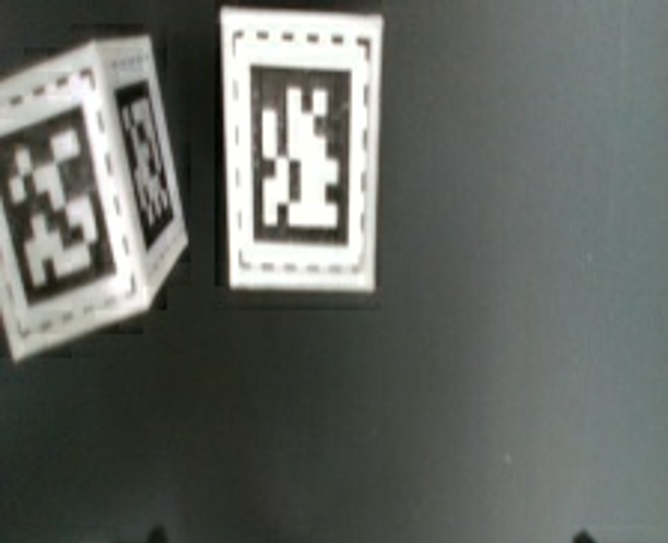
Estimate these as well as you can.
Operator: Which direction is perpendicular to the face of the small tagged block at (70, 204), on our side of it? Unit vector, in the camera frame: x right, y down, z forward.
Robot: x=0.00, y=0.28, z=-0.96
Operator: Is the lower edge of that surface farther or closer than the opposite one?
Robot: farther
